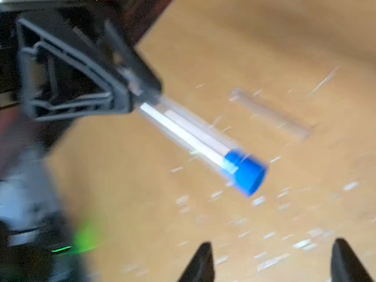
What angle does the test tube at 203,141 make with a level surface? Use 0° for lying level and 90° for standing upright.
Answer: 14 degrees
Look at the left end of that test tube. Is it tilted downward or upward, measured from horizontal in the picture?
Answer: upward
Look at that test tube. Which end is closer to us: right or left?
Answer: the right end
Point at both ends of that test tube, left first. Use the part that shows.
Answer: 145,97 and 260,185
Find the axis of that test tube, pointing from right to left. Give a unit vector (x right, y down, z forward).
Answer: (-0.68, -0.51, 0.52)
